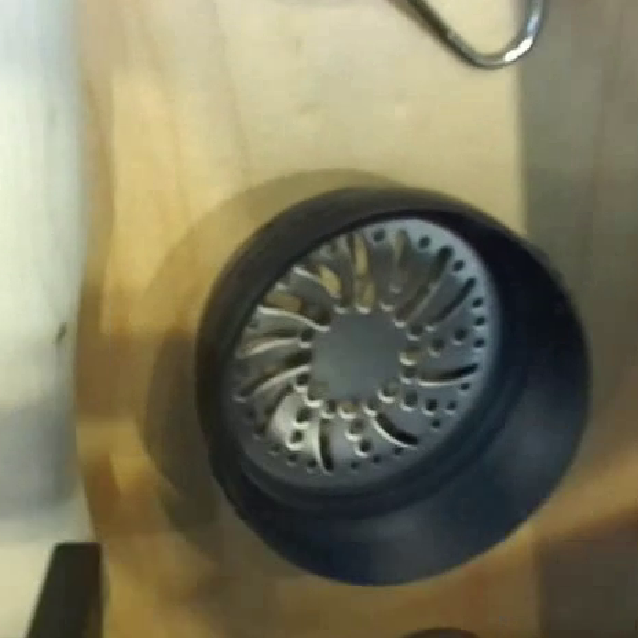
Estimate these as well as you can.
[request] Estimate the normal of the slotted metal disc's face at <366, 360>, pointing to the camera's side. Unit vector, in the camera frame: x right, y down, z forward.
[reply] [0.26, 0.32, -0.91]
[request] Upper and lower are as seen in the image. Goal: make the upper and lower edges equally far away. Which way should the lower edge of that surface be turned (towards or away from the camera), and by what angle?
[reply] turn it 22° towards the camera
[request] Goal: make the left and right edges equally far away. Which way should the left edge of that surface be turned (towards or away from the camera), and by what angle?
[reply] turn it 18° away from the camera
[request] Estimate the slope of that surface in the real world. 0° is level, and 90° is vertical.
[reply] 6°
